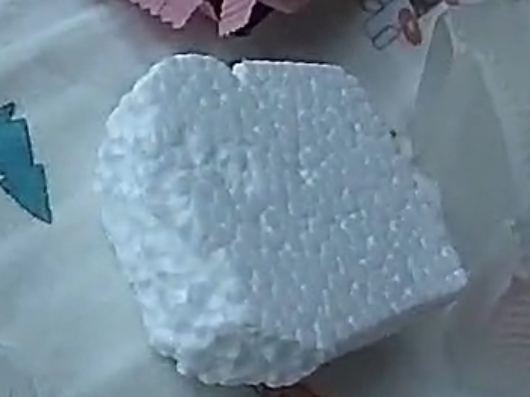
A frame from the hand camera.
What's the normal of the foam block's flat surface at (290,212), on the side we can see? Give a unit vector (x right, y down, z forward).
(0.47, -0.56, -0.68)
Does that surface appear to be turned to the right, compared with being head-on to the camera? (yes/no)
yes
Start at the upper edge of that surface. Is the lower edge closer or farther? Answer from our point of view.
closer
